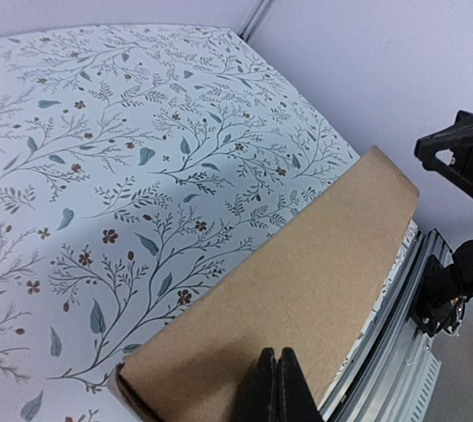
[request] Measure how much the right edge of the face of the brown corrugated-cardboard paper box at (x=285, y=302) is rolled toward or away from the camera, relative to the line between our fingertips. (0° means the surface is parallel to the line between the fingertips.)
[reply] away by 27 degrees
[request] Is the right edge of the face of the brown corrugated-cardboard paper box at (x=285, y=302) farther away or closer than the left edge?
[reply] farther away
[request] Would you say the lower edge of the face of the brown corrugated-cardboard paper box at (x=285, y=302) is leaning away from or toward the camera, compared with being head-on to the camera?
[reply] toward
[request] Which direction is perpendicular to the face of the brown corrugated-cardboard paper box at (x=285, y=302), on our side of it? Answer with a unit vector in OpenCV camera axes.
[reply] (0.36, -0.60, -0.71)
